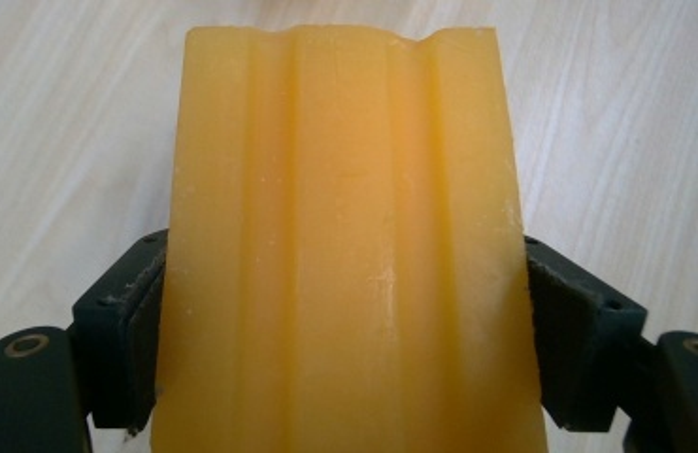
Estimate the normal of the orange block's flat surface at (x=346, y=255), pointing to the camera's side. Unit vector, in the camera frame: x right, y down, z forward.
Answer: [0.11, -0.18, -0.98]
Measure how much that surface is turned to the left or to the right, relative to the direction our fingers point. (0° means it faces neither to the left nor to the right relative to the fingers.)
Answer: 1° to the left
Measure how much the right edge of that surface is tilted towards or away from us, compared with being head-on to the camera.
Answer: 6° away from us
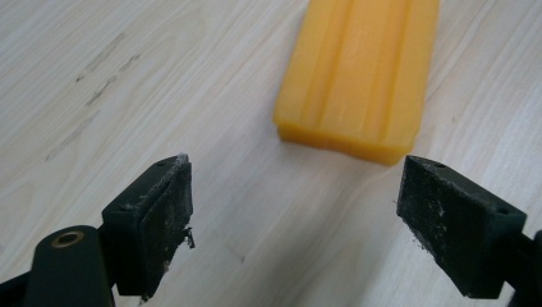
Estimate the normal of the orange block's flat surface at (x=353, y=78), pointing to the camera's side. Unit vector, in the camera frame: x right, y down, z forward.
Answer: [-0.12, -0.29, -0.95]
